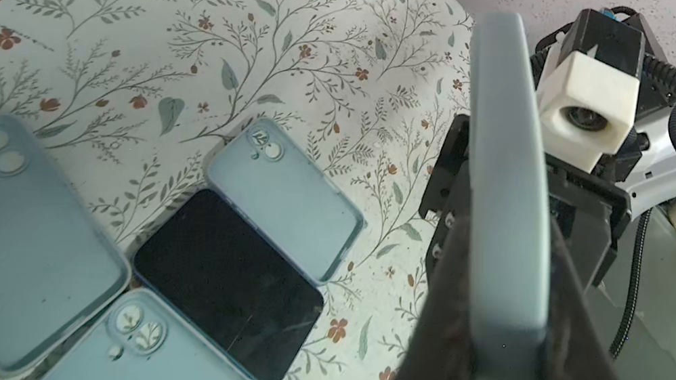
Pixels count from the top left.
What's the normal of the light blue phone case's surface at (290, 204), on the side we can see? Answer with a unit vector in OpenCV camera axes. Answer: (0.46, -0.30, -0.83)
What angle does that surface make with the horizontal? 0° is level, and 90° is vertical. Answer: 0 degrees
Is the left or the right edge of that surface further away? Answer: right
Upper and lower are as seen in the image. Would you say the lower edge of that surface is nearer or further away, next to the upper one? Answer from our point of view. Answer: nearer
